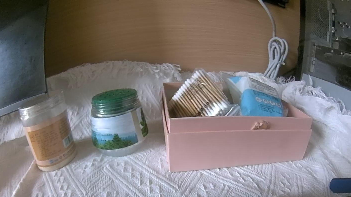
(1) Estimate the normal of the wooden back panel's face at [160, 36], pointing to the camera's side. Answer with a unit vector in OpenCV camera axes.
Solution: (0.08, 0.26, -0.96)
